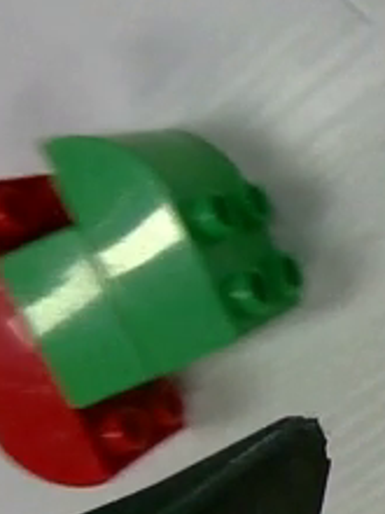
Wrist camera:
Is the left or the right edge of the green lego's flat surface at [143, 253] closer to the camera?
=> Right.
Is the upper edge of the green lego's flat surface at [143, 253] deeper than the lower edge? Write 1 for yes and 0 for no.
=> 0
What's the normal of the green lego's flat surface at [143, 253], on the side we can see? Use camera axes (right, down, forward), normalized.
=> [-0.42, 0.14, -0.89]
